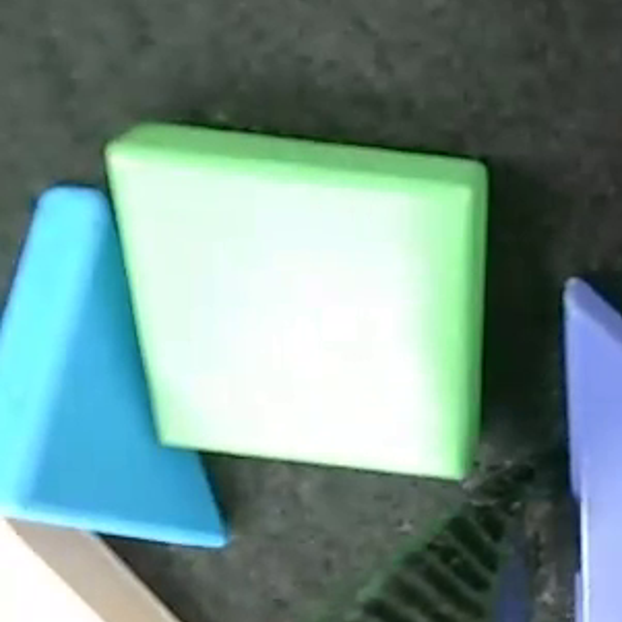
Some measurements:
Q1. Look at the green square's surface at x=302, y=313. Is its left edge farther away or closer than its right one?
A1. Farther away

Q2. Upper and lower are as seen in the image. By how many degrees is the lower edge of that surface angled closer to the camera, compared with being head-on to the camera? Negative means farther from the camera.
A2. -30

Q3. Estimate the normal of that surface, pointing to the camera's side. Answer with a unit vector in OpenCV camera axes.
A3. [-0.37, 0.46, -0.81]

